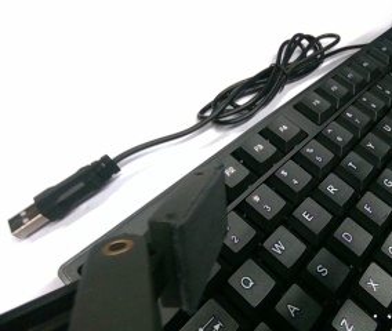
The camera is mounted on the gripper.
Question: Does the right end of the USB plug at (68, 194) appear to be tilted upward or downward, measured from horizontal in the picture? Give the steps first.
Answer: Ends: right (115, 163); left (11, 232)
Result: upward

